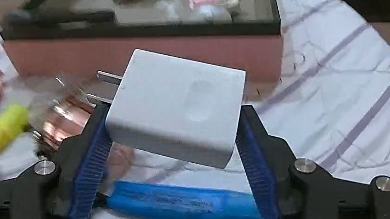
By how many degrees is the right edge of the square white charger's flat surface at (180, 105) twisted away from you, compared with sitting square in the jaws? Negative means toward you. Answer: 1
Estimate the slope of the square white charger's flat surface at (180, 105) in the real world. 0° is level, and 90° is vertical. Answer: 18 deg
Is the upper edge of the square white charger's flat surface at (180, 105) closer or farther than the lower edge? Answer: Farther
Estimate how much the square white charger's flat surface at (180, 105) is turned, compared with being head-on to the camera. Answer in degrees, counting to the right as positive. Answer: 3
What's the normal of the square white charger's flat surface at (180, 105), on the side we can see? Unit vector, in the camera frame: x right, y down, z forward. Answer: (0.09, -0.42, -0.90)
